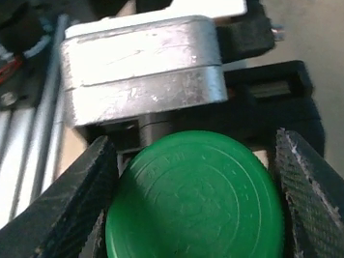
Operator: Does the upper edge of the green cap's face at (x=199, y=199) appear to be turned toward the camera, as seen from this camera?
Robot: No
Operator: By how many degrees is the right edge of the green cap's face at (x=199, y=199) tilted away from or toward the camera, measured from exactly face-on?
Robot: 2 degrees toward the camera
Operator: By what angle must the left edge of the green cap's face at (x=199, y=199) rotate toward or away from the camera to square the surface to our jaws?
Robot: Turn it 1 degree toward the camera
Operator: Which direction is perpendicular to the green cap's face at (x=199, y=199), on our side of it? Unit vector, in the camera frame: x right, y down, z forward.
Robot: [-0.09, -0.31, -0.95]
